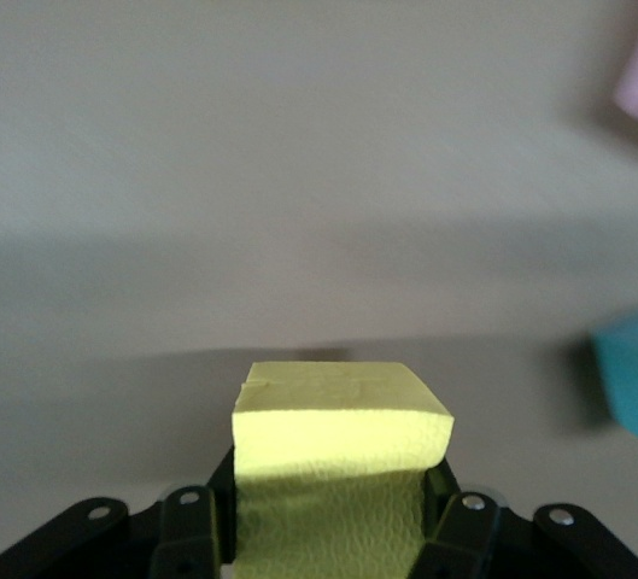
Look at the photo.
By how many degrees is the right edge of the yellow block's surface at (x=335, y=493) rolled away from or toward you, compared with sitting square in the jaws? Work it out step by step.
Normal (right, down, forward): x=0.05, y=0.13, z=-0.99
Line between the fingertips: x=0.99, y=-0.02, z=-0.11
Result: 9° away
